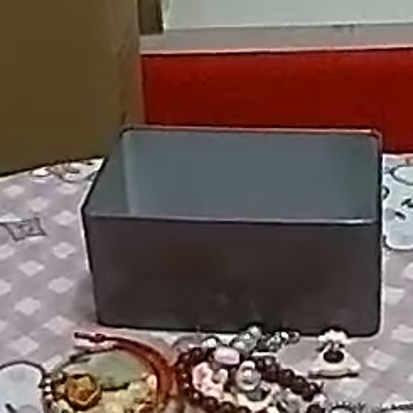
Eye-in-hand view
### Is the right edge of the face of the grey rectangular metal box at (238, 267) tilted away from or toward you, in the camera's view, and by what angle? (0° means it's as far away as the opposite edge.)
8° toward me

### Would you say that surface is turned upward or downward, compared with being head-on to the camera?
downward

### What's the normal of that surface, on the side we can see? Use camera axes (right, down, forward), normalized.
(-0.14, 0.51, -0.85)

